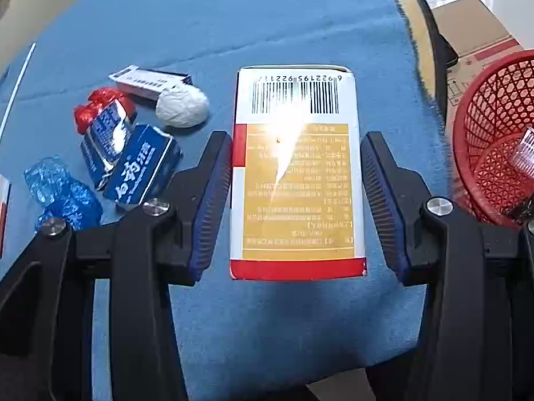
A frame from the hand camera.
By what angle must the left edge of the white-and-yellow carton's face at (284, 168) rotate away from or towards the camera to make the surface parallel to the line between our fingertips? 0 degrees
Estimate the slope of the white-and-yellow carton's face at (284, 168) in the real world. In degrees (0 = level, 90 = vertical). 20 degrees
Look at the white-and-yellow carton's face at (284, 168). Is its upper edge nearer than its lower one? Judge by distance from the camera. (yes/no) No
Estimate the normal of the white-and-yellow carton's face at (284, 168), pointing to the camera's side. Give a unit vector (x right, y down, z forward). x=-0.05, y=-0.21, z=-0.98
